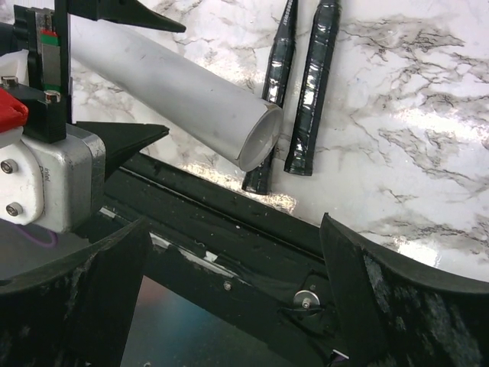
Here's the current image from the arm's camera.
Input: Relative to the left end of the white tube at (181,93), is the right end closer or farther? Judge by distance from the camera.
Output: closer
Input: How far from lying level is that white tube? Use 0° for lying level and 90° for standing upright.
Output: 4°
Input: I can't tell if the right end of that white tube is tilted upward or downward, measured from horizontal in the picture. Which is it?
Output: down
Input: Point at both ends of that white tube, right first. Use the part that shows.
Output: (272,147) and (68,25)
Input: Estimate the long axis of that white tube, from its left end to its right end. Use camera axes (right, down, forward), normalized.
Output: (0.78, 0.53, -0.33)
